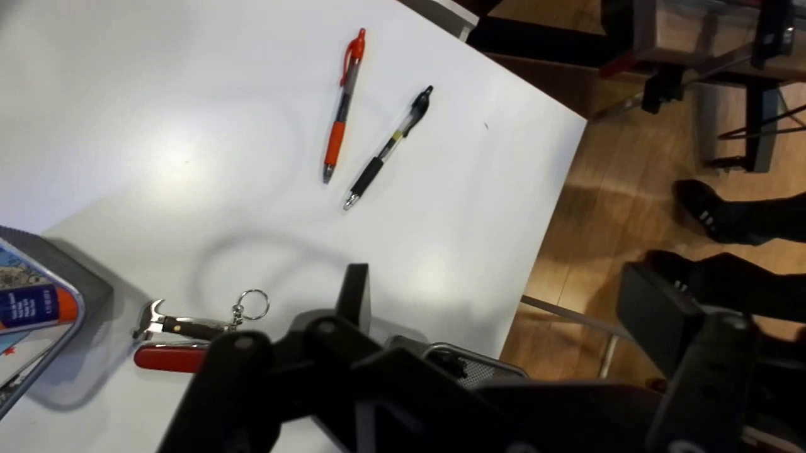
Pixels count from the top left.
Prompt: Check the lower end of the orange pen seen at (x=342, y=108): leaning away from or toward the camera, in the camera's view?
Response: toward

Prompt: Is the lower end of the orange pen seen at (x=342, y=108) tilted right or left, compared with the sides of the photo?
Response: left

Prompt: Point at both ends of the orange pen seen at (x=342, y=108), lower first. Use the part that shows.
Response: (x=326, y=183) and (x=360, y=27)

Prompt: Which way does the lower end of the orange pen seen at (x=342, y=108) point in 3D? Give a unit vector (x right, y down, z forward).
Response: x=-0.20, y=0.97, z=-0.11

